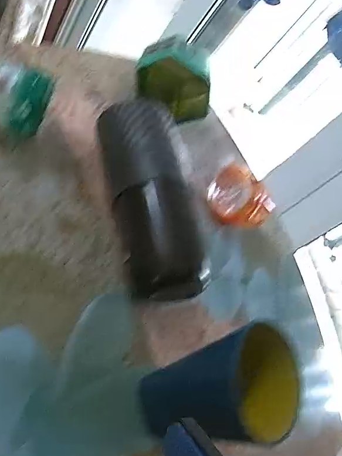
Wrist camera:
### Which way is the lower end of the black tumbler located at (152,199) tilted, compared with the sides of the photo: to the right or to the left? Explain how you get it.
Ends: lower (168,301); upper (129,100)
Result: to the right

